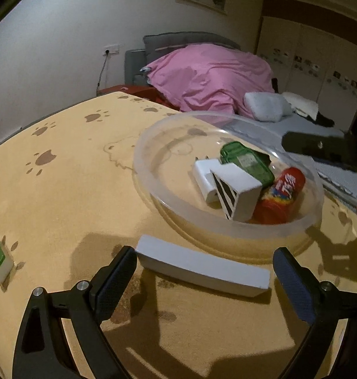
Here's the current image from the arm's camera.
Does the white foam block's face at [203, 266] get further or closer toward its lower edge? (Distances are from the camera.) Closer
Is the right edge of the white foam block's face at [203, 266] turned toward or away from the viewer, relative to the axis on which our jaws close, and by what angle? Away by 7 degrees
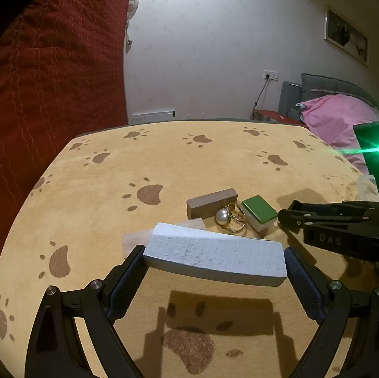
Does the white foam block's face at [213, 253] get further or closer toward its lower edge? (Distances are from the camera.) Closer
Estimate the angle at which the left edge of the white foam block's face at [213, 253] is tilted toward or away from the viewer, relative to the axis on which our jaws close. Toward by 4 degrees
